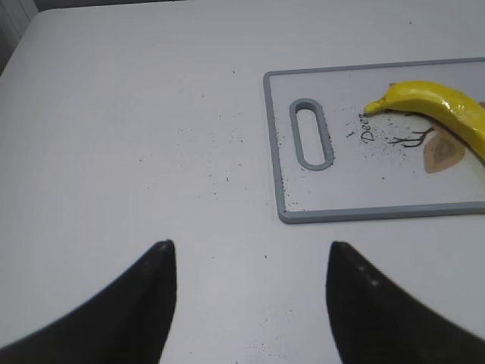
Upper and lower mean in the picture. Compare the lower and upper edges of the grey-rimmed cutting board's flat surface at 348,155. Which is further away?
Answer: upper
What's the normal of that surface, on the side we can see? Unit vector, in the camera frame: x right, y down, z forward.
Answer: (-0.06, -0.57, -0.82)
